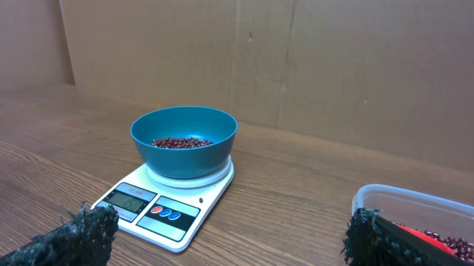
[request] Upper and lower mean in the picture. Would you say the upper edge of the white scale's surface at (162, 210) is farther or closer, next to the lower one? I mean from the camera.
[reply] Farther
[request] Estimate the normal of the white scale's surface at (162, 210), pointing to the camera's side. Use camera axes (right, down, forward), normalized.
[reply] (0.01, -0.85, -0.53)
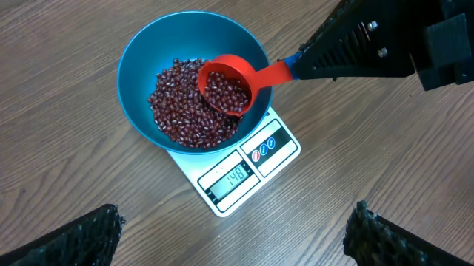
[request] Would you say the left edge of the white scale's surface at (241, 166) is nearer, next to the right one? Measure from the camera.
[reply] Yes
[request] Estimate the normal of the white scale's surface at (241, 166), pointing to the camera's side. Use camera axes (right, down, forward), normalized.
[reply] (0.19, -0.13, -0.97)
